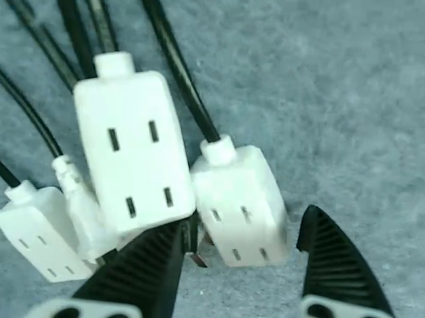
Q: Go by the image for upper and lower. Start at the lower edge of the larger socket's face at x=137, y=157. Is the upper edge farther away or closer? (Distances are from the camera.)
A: closer
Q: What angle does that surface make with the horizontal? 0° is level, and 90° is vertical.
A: 28°
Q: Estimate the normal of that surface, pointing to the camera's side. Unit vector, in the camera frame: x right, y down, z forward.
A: x=0.13, y=0.18, z=-0.98
